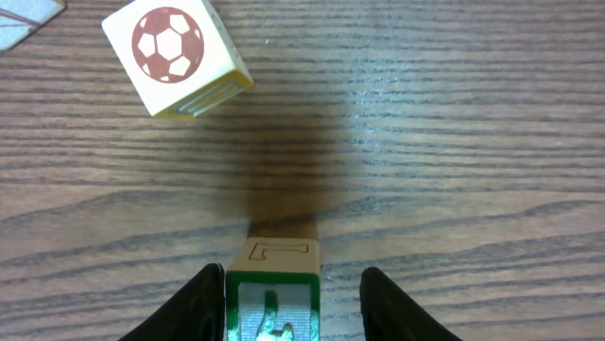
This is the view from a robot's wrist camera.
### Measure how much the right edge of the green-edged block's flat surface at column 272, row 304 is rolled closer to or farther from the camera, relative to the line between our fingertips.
0°.

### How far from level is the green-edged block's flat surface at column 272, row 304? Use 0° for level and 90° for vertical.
16°.

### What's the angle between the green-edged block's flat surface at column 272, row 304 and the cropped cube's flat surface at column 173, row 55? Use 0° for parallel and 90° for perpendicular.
17°.

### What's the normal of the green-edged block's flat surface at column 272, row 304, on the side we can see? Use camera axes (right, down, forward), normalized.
[0.00, -0.17, -0.99]

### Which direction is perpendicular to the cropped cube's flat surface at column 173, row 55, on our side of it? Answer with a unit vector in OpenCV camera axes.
[-0.03, 0.13, -0.99]

